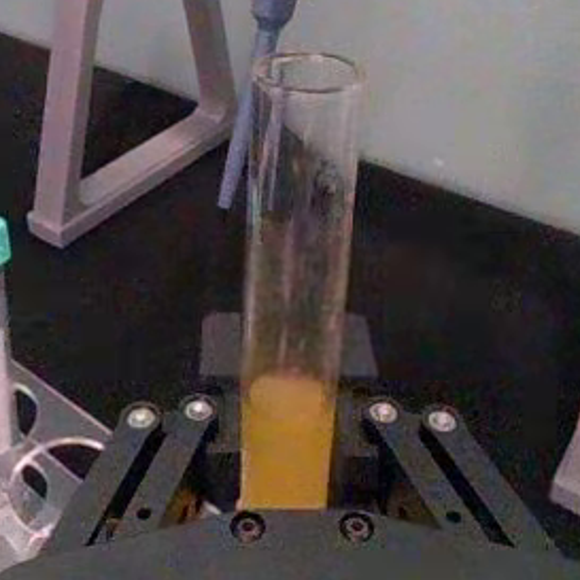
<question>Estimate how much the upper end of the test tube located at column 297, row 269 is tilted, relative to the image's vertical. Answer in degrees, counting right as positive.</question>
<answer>4</answer>
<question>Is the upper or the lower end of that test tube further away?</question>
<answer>lower</answer>
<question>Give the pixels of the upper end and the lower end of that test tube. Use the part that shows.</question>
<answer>column 311, row 53 and column 282, row 510</answer>
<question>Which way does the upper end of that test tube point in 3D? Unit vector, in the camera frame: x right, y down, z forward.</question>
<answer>(0.05, -0.82, -0.58)</answer>
